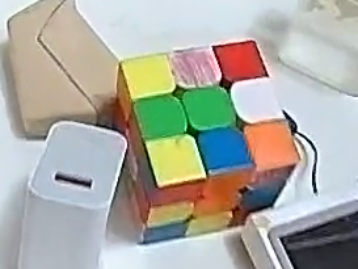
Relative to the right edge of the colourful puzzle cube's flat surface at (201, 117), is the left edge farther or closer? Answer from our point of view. Closer.
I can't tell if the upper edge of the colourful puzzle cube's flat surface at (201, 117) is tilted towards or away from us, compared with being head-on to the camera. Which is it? Away.
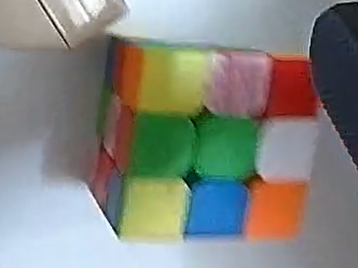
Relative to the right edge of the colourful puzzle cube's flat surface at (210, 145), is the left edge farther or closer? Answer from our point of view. Closer.
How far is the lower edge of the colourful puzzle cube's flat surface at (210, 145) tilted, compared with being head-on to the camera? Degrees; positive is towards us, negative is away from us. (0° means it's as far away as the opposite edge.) -13
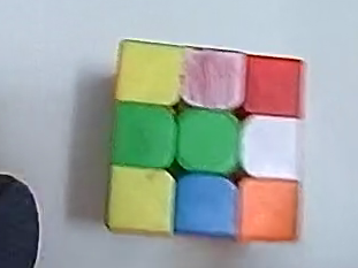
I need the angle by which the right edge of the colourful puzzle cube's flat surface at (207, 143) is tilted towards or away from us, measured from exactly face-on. Away by 8°.
